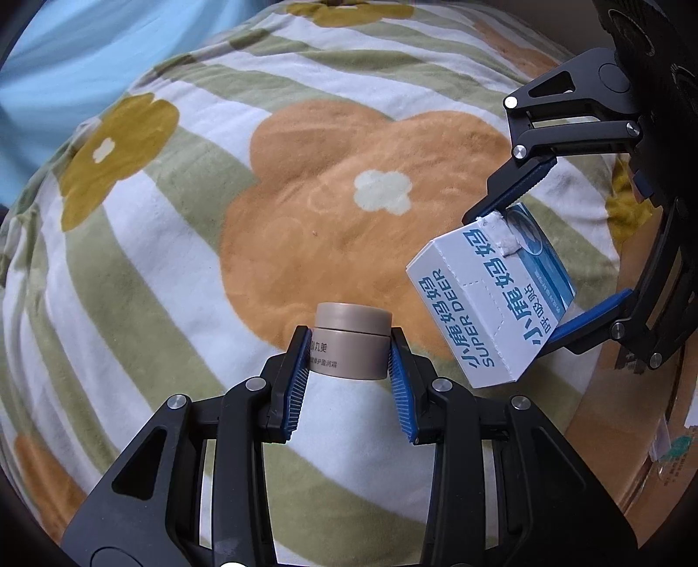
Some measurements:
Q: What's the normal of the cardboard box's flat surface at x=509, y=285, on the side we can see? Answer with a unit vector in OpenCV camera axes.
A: (0.23, -0.37, -0.90)
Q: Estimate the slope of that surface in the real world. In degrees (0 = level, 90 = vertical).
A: 15 degrees
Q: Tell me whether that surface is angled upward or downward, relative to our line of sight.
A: upward
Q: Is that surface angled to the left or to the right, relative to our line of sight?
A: to the right
